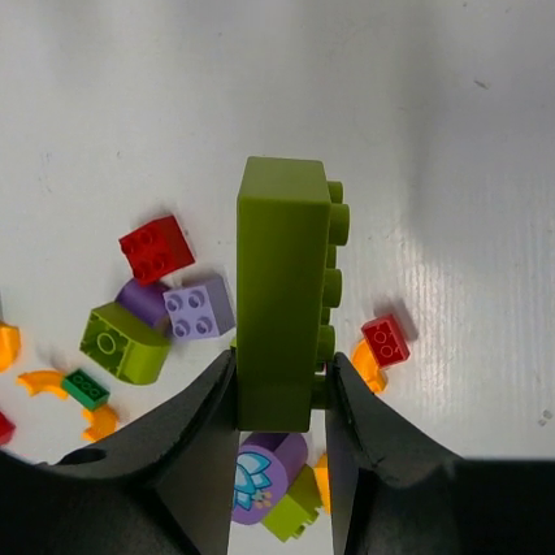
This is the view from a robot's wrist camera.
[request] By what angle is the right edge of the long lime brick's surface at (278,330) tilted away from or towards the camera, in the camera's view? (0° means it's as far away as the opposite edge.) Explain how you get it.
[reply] Normal (right, down, forward): [-0.04, 0.49, -0.87]
Result: towards by 3 deg
